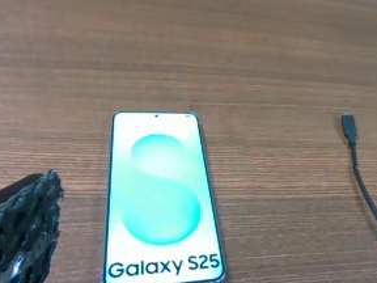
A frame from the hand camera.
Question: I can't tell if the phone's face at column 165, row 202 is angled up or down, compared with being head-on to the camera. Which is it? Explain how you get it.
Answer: Normal (right, down, forward): [0.13, -0.71, -0.70]
Result: Up.

